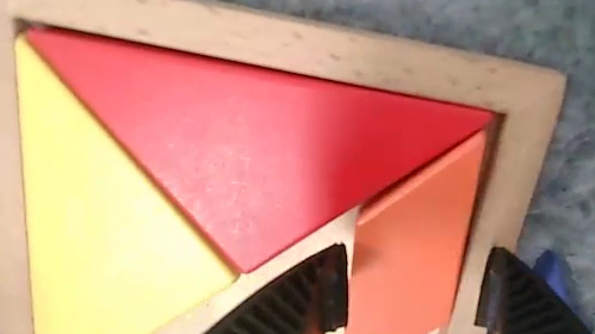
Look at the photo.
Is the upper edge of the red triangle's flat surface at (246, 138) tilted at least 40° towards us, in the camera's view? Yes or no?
no
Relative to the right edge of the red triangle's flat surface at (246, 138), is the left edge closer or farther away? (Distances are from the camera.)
farther away
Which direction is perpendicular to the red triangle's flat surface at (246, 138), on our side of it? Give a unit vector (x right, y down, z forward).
[-0.18, 0.36, -0.92]
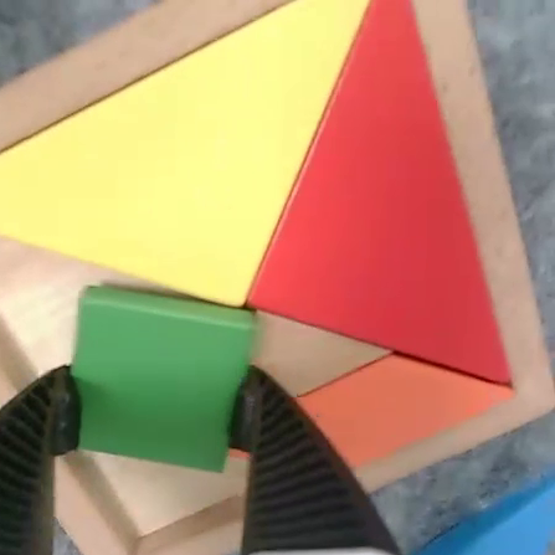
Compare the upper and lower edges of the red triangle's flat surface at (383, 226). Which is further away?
the lower edge
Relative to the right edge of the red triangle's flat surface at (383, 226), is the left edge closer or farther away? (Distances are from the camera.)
closer
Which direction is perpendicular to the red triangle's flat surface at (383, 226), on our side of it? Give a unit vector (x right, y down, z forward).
[0.31, 0.32, -0.89]
